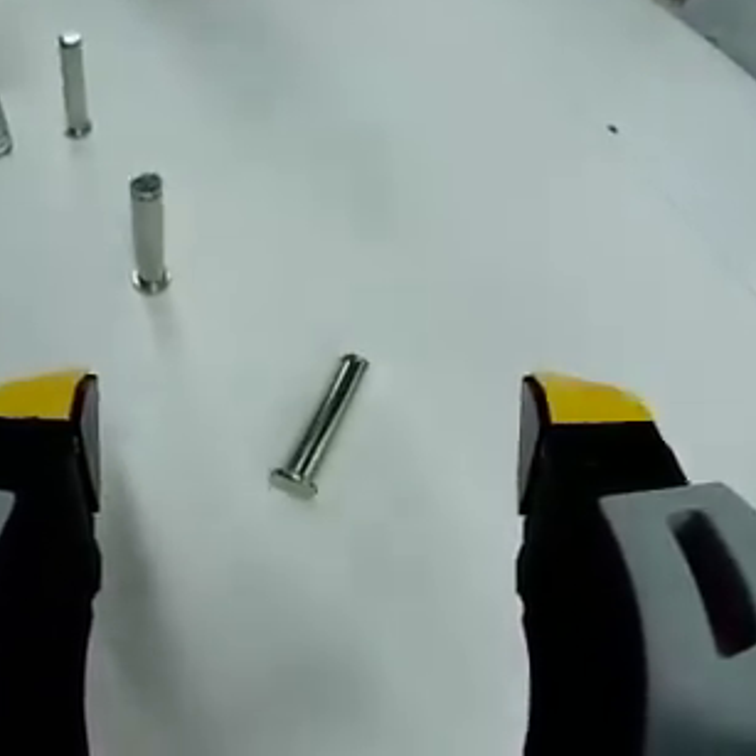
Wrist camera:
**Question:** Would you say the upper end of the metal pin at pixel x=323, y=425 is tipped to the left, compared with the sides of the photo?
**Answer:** no

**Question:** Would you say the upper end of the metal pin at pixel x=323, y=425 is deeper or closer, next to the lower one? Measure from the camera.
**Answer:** deeper

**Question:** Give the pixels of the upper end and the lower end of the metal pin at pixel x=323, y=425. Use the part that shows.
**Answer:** x=357, y=355 and x=287, y=492

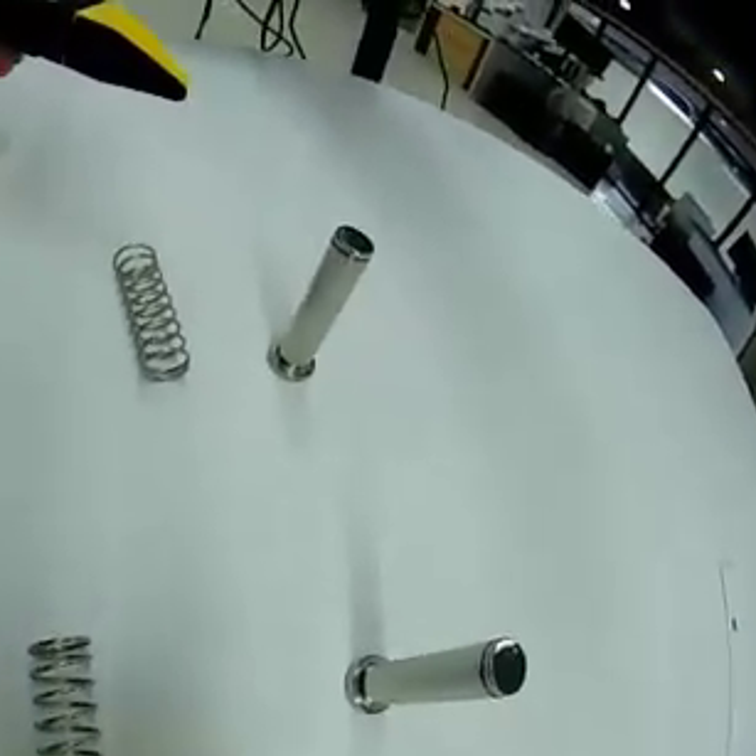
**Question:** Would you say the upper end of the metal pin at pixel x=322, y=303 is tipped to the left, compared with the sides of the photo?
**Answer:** no

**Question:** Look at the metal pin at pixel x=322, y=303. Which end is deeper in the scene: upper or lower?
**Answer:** lower

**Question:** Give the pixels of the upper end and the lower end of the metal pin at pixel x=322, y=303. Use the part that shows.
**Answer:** x=360, y=231 and x=282, y=376

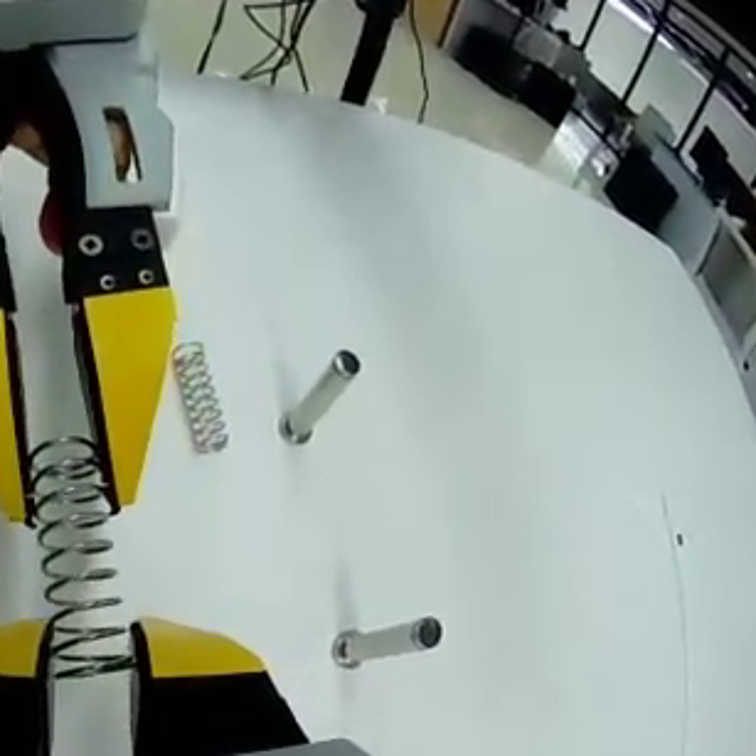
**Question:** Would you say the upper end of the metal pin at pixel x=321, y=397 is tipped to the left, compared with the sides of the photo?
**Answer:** no

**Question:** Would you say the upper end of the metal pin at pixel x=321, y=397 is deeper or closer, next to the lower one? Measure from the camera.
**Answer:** closer

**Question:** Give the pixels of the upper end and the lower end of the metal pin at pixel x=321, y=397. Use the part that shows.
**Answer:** x=354, y=354 and x=286, y=439

